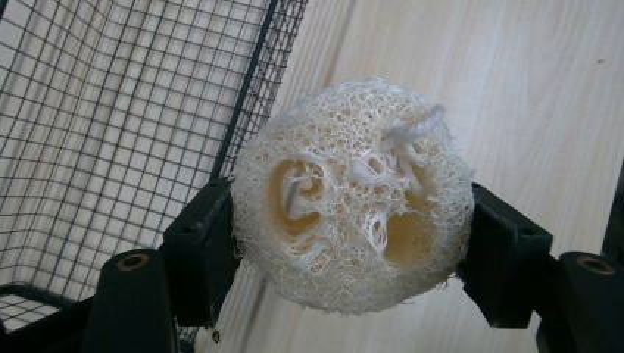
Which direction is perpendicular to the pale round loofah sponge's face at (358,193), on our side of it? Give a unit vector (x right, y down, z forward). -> [-0.02, 0.04, -1.00]
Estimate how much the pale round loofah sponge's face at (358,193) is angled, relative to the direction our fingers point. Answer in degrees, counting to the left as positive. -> 1
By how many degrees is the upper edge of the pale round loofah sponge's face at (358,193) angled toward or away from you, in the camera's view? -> Toward me by 5°
